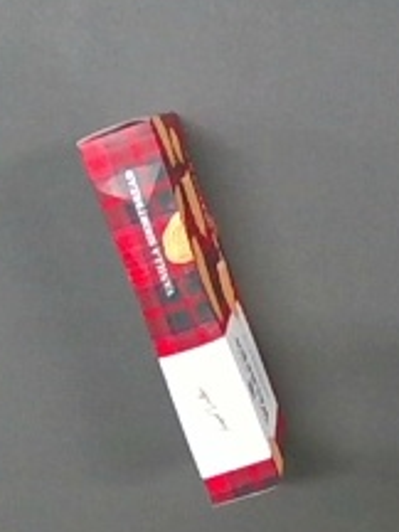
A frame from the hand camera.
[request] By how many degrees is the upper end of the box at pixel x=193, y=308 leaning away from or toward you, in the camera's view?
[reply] toward by 5 deg
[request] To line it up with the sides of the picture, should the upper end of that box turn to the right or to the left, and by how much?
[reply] turn it right by 19 deg
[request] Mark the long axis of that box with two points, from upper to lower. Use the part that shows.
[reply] x=127, y=121 and x=258, y=491
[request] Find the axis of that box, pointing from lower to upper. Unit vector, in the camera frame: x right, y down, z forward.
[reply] x=-0.33, y=-0.94, z=-0.05
